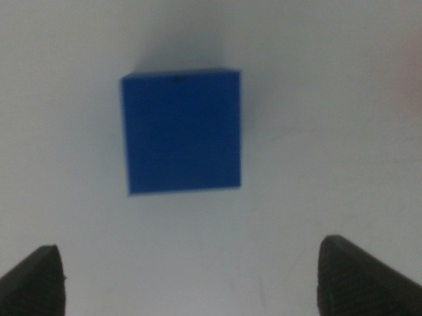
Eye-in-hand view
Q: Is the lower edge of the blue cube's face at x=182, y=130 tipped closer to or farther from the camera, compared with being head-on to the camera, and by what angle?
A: 6 degrees farther from the camera
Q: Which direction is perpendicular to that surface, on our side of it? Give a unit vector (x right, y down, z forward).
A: [0.09, 0.16, -0.98]
